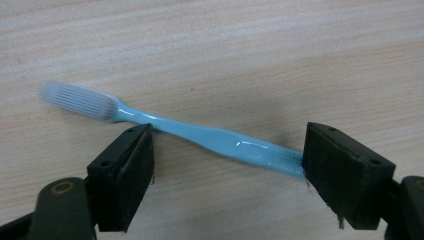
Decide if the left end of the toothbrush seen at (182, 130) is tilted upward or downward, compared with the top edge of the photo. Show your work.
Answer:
Ends: left (40, 88); right (306, 166)
Result: up
